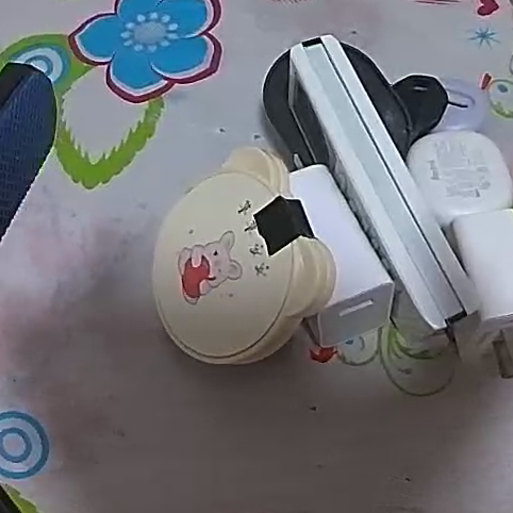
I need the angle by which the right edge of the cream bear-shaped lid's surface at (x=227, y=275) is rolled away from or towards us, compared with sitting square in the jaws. 38 degrees towards
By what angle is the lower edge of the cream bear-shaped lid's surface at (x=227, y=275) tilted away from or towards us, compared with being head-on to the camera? 9 degrees towards
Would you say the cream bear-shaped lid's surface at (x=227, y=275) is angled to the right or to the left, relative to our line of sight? left
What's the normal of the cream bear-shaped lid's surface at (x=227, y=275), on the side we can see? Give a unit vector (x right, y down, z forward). x=-0.68, y=-0.12, z=-0.72
